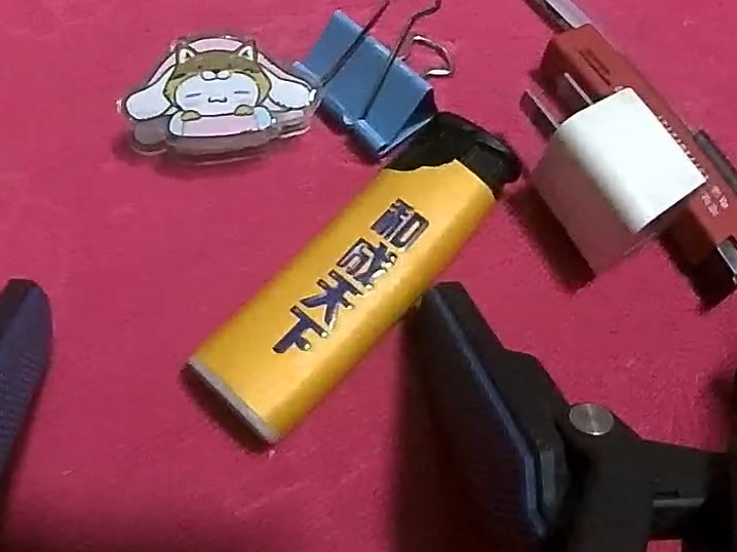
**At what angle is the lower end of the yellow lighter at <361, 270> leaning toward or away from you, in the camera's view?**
toward by 25°

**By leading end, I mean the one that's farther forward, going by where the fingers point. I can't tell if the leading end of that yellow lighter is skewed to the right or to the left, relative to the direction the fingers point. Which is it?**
right

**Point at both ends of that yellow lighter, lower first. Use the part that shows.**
<230, 407> and <484, 125>

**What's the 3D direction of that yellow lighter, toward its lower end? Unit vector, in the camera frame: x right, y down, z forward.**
[-0.61, 0.69, -0.38]

